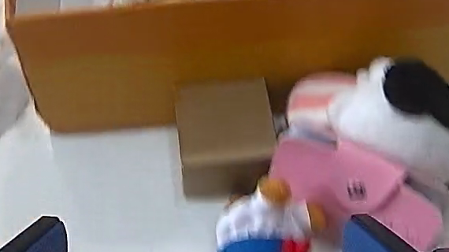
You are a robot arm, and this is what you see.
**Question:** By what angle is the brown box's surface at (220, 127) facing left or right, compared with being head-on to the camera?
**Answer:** 0 degrees.

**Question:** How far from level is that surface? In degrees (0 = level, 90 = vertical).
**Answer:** 1 degree.

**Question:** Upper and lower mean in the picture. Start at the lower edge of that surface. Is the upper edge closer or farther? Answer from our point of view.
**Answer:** Farther.

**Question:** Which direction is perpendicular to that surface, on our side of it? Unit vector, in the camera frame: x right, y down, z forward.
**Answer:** x=0.01, y=-0.53, z=-0.85

